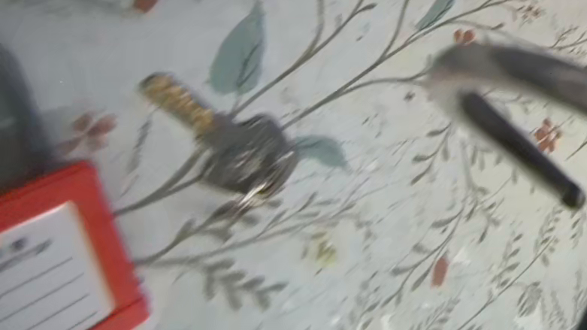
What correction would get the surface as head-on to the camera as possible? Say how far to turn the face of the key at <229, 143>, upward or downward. Turn it 3° down
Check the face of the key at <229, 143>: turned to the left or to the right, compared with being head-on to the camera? Right
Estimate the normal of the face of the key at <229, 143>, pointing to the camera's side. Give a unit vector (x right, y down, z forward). x=0.41, y=-0.02, z=-0.91
